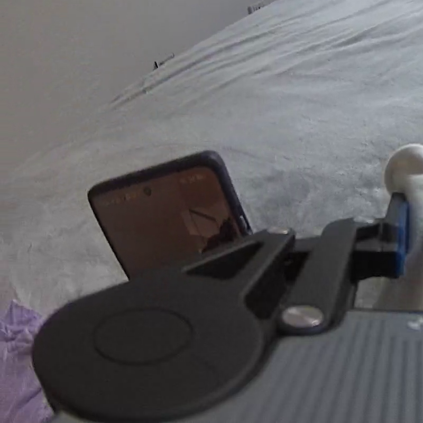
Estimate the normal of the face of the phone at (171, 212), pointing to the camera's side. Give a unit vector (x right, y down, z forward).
(-0.22, 0.39, -0.89)
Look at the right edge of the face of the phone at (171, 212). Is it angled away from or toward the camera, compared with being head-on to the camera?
toward
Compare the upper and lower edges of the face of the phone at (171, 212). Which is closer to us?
upper
